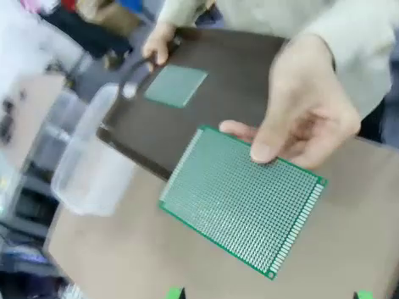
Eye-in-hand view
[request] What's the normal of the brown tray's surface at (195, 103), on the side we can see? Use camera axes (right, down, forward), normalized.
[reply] x=-0.48, y=-0.44, z=-0.76
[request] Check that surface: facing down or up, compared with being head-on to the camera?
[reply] up
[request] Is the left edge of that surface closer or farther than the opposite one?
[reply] farther
